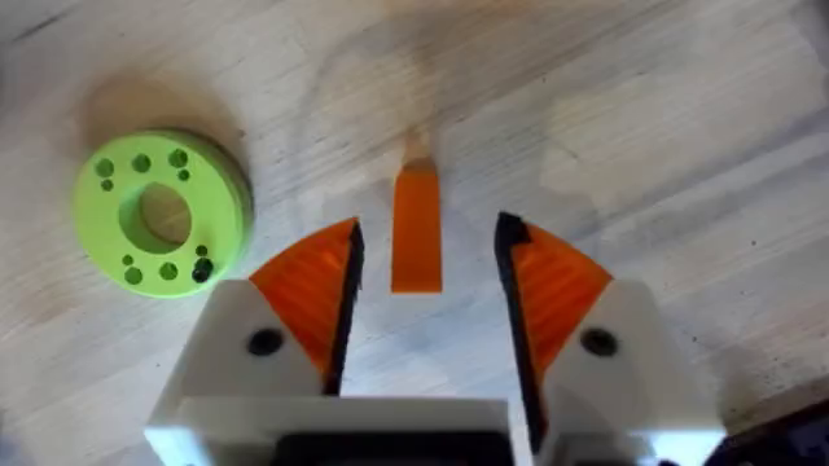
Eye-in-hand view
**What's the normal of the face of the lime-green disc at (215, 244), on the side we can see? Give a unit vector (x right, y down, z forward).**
(-0.04, 0.16, -0.99)

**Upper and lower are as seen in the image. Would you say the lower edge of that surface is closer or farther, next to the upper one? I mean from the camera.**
Farther.

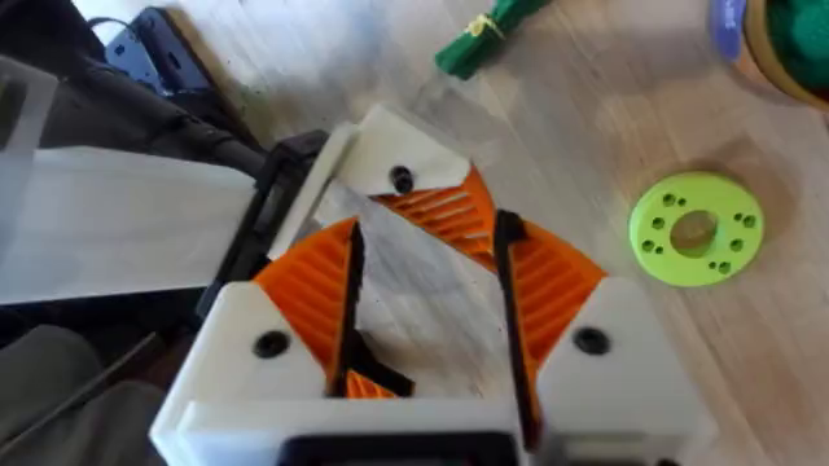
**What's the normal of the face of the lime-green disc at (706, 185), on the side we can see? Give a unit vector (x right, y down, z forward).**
(-0.19, 0.30, -0.93)

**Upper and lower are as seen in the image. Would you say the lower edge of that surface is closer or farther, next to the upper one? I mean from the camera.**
Farther.

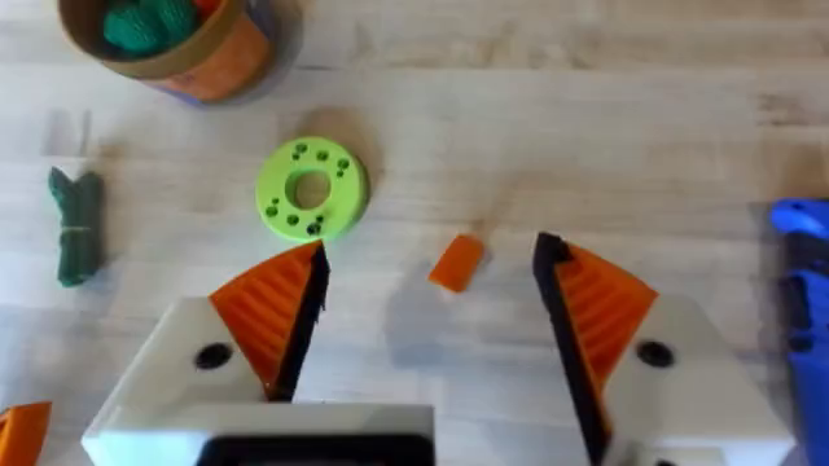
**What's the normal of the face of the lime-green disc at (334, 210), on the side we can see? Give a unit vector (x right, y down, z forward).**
(-0.13, -0.18, -0.97)

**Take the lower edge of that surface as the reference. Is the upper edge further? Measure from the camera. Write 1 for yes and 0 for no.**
1

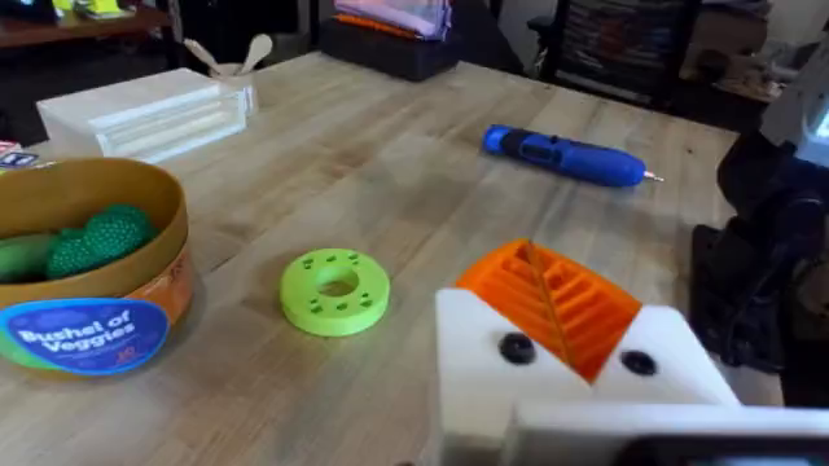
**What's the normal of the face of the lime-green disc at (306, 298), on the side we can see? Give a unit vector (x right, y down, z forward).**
(0.10, -0.80, -0.59)

